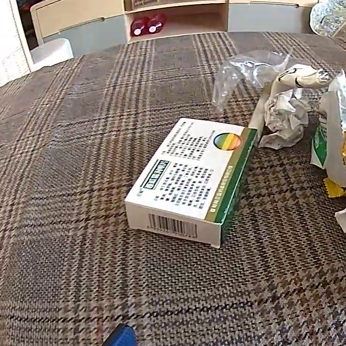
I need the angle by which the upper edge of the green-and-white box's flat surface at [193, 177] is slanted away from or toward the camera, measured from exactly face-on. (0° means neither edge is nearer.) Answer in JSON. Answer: {"direction": "away", "degrees": 44}
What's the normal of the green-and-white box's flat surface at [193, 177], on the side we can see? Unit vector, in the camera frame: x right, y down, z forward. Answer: (-0.14, -0.70, -0.70)
